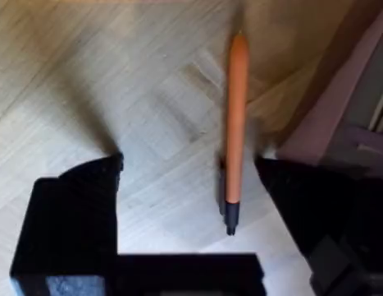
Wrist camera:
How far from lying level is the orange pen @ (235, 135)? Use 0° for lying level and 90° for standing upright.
2°
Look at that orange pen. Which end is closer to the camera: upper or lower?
Upper
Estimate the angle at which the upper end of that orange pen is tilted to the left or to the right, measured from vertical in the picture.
3° right
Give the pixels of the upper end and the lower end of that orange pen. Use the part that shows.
(240, 32) and (231, 235)
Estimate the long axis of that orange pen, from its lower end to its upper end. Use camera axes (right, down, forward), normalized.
(-0.03, -0.88, -0.48)
